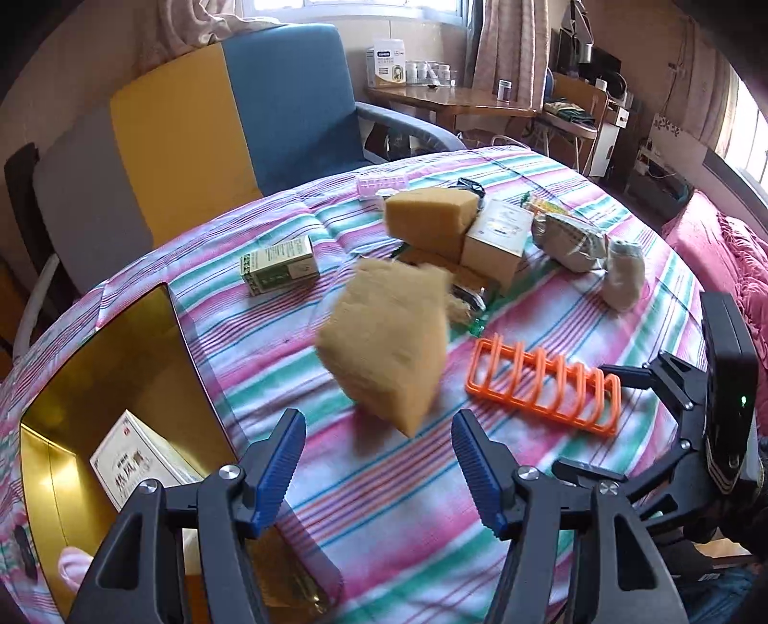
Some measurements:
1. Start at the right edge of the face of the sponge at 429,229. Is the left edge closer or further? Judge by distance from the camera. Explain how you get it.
Normal (right, down, forward): (-0.37, 0.63, -0.68)
Result: Further
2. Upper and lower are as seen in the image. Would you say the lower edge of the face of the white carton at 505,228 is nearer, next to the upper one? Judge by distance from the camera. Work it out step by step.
Normal (right, down, forward): (-0.01, -0.63, -0.77)
Result: Yes
